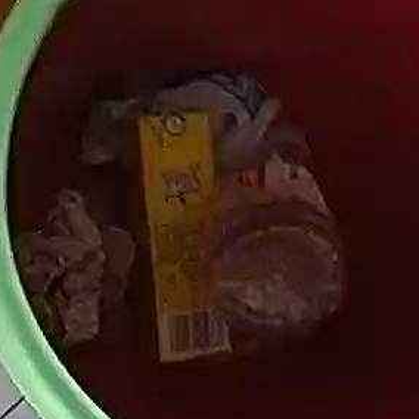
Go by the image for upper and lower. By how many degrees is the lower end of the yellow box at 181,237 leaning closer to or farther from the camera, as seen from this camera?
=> 5 degrees closer
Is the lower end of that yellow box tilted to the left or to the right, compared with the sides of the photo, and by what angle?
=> 3 degrees right
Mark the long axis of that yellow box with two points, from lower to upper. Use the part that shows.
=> 188,360 and 173,112
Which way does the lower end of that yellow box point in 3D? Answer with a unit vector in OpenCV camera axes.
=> (0.08, 0.99, -0.11)
